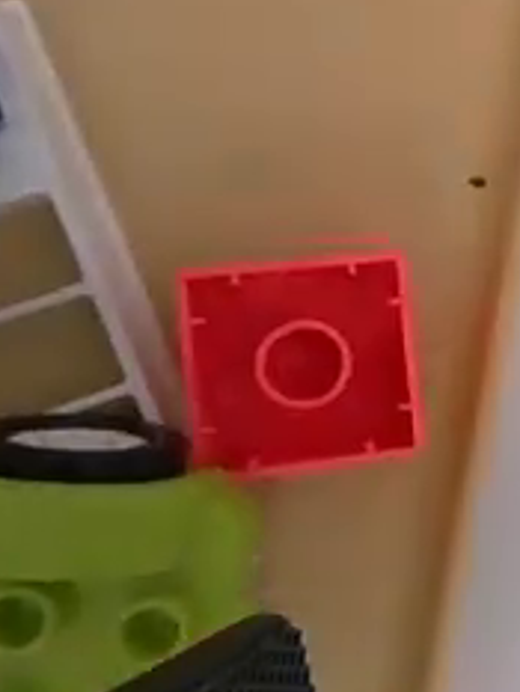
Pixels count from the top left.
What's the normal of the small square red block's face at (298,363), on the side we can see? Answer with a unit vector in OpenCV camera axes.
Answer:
[-0.10, 0.02, -0.99]
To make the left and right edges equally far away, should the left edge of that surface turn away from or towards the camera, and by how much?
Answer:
turn it towards the camera by 4 degrees
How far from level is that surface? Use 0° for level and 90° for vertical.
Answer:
0 degrees
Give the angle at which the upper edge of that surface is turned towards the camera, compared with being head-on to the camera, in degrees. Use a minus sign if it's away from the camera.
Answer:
2
